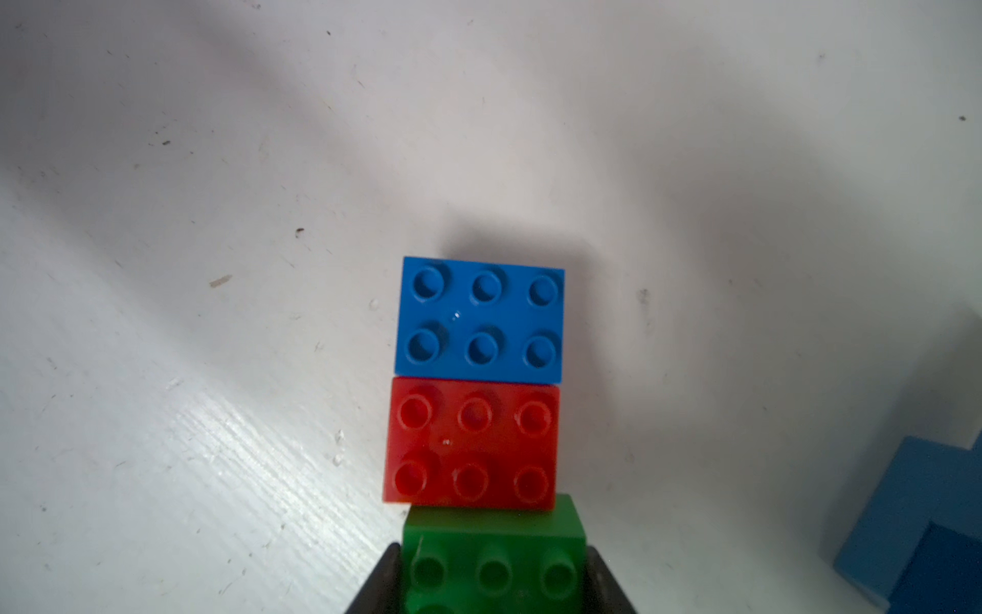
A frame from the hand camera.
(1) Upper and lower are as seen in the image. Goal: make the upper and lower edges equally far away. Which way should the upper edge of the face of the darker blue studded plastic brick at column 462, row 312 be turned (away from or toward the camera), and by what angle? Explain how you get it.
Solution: Normal (right, down, forward): x=0.05, y=-0.12, z=-0.99
Result: Turn it toward the camera by 6 degrees.
